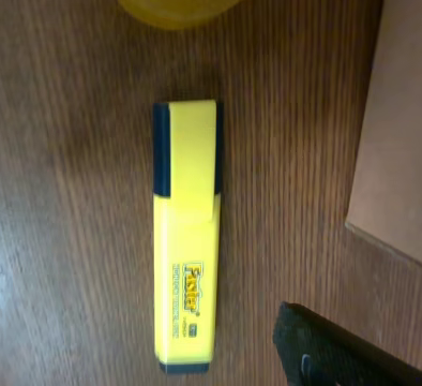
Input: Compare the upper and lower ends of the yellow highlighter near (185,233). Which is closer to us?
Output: the upper end
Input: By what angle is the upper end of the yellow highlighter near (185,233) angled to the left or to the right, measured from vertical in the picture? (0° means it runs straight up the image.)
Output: to the right by 2°
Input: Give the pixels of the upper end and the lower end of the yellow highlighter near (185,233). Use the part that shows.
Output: (189,102) and (181,374)
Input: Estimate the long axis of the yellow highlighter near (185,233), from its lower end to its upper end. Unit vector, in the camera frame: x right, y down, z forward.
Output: x=0.05, y=-0.94, z=-0.35
